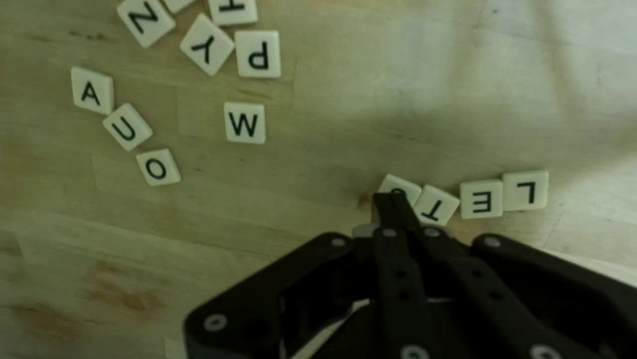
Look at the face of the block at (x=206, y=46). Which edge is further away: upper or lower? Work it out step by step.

Normal (right, down, forward): [-0.15, 0.46, -0.87]
Result: the lower edge

